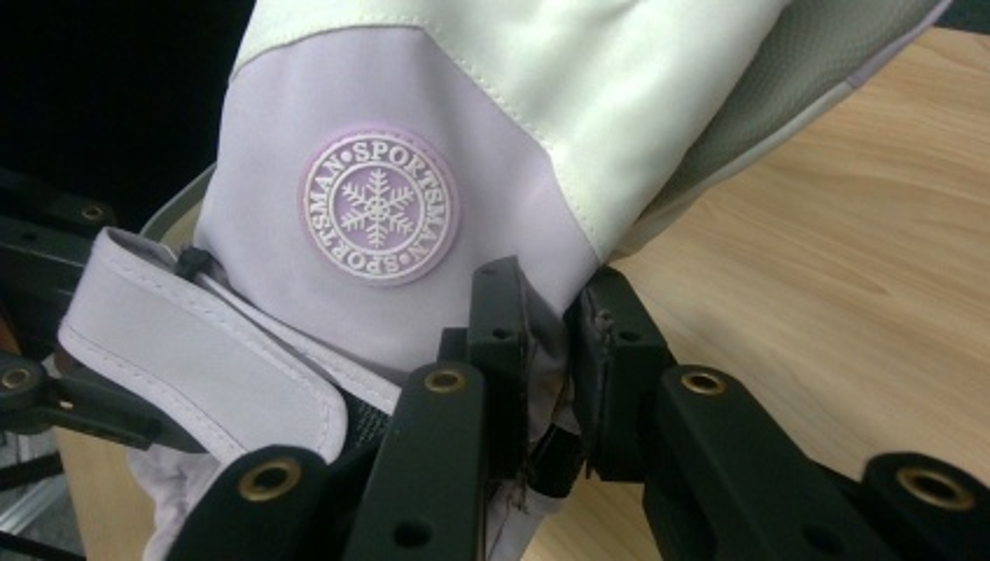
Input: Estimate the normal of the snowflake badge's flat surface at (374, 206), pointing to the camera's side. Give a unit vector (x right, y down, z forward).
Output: [-0.04, 0.30, -0.95]
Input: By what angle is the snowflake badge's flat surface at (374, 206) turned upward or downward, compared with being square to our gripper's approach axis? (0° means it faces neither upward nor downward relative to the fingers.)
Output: 0°.
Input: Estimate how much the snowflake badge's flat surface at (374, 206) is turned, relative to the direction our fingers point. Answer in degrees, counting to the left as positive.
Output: 3
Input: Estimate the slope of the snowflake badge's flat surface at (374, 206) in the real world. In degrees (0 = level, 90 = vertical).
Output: 51°.
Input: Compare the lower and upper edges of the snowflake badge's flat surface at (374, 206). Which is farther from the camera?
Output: The lower edge.
